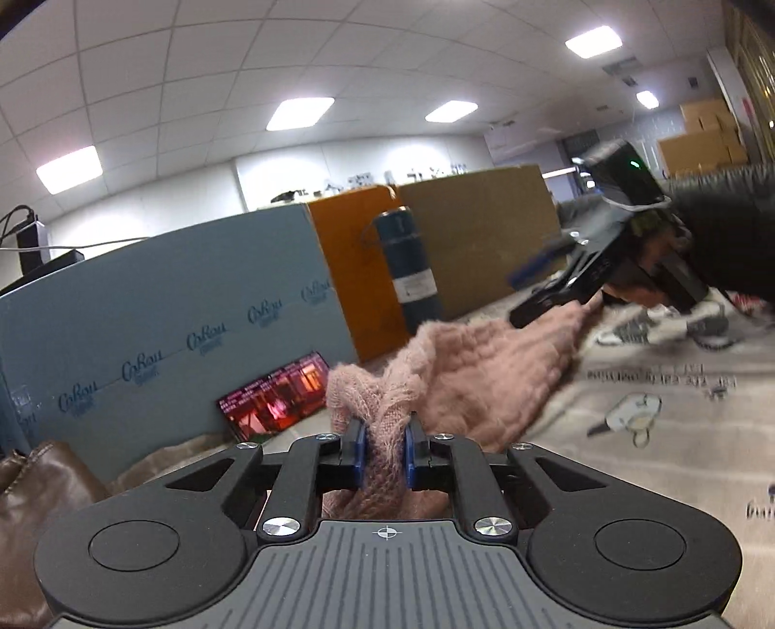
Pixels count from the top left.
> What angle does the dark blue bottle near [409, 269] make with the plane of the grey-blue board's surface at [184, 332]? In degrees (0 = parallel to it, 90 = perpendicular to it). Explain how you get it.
Ends: upper [390, 210]; lower [427, 329]
Axis, lower to upper (right, down, forward): [-0.31, -0.94, -0.17]
Other normal: [0.69, -0.13, -0.71]
Result: 2 deg
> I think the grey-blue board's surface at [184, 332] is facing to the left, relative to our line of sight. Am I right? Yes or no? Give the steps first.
Normal (right, down, forward): [0.69, -0.13, -0.71]
Result: No
